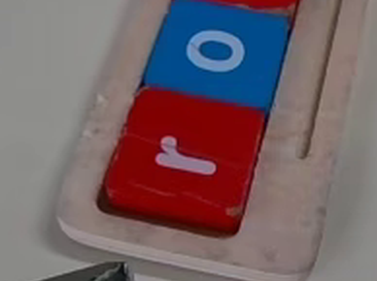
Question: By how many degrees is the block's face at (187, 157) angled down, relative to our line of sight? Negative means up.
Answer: -32

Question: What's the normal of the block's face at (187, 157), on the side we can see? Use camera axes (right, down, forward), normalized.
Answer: [0.02, -0.55, -0.84]

